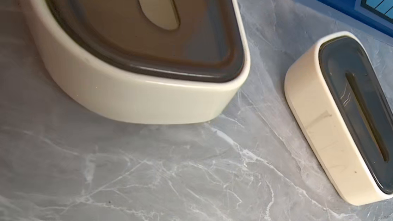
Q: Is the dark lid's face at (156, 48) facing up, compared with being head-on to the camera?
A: yep
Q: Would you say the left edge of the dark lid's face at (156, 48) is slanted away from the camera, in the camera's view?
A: nope
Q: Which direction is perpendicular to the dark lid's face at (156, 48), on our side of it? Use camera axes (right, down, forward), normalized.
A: [0.27, -0.54, -0.79]
